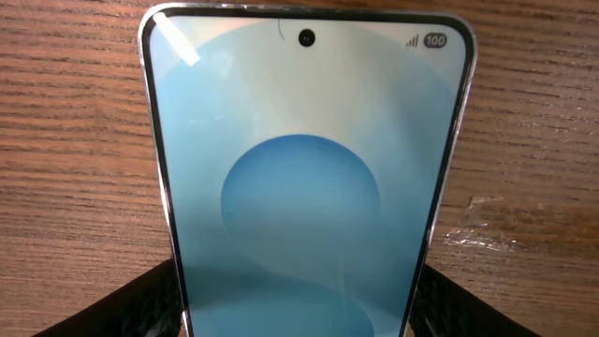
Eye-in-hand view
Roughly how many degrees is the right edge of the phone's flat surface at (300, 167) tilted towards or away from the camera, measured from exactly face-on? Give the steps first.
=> Normal (right, down, forward): x=0.02, y=0.37, z=-0.93
Result: 1° away from the camera
